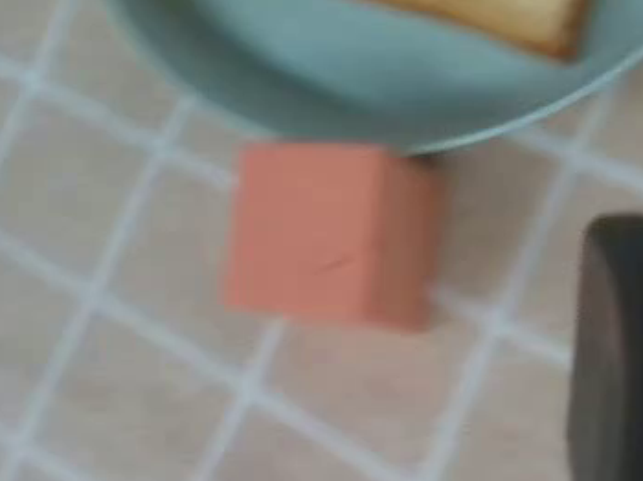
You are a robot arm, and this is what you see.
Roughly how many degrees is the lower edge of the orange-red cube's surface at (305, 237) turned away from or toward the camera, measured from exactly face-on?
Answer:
9 degrees toward
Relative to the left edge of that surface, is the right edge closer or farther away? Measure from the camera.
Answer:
Closer
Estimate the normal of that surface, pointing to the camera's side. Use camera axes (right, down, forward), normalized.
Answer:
[-0.44, -0.13, -0.89]
